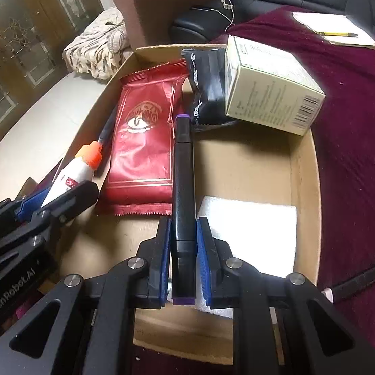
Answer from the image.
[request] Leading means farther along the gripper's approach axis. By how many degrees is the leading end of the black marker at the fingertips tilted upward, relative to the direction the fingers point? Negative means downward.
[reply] 40
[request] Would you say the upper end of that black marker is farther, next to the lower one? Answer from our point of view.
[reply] yes
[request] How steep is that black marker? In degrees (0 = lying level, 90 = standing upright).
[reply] 4 degrees
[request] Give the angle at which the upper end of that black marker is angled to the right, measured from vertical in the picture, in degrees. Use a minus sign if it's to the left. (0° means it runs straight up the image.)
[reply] -1
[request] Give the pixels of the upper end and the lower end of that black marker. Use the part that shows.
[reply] (x=182, y=114) and (x=185, y=305)
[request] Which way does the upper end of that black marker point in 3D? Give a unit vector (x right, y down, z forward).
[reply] (-0.02, -0.87, 0.50)
